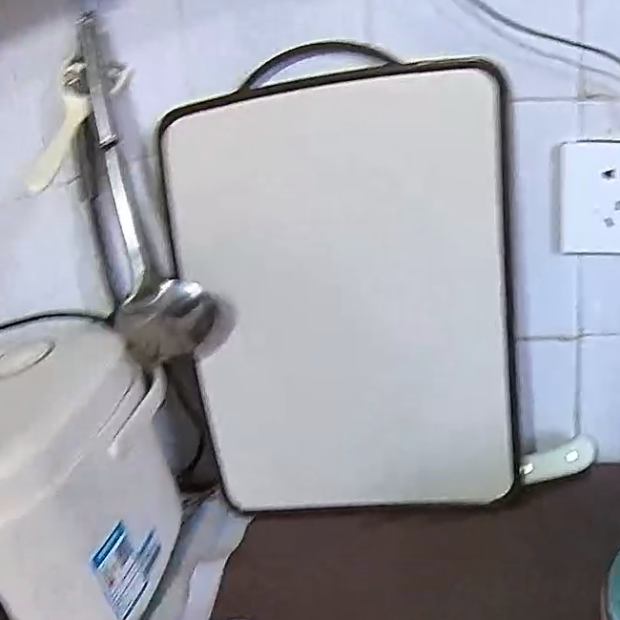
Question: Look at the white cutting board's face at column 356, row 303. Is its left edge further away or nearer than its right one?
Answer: Further away

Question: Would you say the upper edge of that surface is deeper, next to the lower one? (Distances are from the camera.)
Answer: No

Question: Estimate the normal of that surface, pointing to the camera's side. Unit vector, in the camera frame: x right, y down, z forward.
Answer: (-0.28, 0.27, -0.92)

